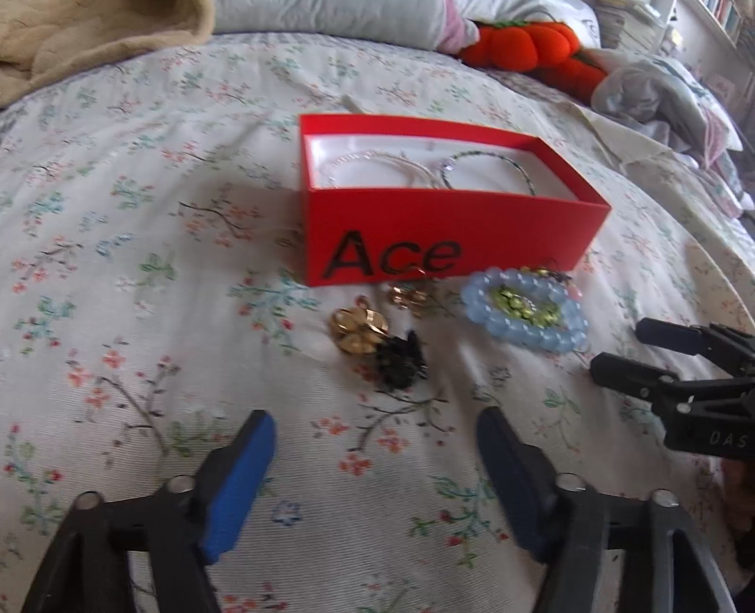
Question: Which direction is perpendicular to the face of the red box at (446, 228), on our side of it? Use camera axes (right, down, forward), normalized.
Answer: (0.21, 0.76, -0.61)

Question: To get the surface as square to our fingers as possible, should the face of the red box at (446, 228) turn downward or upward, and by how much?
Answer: Turn it 38° upward.

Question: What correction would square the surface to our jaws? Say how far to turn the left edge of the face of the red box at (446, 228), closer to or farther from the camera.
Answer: Turn it 12° farther from the camera.

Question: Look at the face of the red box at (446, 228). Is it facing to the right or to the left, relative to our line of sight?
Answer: To the right.

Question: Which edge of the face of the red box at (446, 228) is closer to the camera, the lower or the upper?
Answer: The upper edge.

